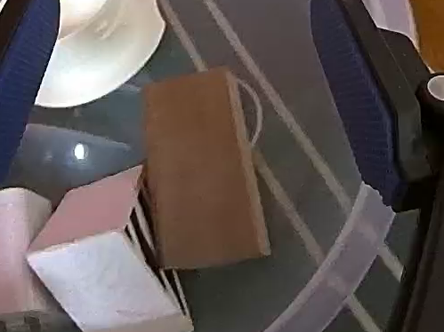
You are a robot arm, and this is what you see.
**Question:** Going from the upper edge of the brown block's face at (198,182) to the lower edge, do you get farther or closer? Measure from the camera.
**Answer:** closer

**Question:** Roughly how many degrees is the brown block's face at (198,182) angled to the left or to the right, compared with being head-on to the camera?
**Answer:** 17° left

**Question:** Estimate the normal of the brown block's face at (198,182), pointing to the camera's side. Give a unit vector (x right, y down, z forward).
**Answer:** (-0.25, -0.24, -0.94)

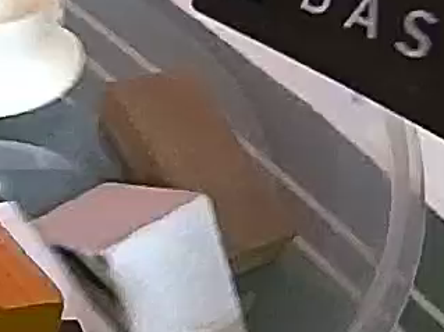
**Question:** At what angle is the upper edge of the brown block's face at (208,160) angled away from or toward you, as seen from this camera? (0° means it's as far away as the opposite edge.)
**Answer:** 41° away

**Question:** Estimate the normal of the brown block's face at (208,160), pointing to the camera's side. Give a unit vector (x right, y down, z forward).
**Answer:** (0.36, -0.60, -0.71)

